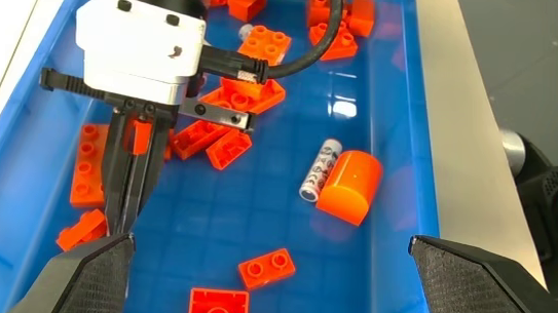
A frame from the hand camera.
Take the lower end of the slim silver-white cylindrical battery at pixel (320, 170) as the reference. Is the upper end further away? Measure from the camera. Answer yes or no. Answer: Yes.
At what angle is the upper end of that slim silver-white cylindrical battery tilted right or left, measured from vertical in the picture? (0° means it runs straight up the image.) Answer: 28° right.
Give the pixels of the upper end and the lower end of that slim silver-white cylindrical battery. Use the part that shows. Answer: (336, 140) and (304, 199)
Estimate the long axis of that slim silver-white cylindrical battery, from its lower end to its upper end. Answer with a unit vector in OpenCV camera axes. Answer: x=0.43, y=-0.71, z=0.56
